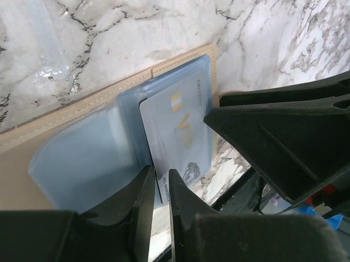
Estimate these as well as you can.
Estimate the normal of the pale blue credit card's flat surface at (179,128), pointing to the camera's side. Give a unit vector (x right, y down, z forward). (0.70, 0.25, -0.67)
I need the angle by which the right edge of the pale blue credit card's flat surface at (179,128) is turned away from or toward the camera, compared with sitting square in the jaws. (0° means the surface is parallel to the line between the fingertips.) away from the camera by 43°
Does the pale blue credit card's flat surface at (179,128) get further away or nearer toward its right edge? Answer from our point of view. further away
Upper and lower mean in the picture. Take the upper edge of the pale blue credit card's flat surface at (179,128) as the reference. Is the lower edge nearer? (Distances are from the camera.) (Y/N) N
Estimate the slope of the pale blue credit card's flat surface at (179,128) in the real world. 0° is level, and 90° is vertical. 6°
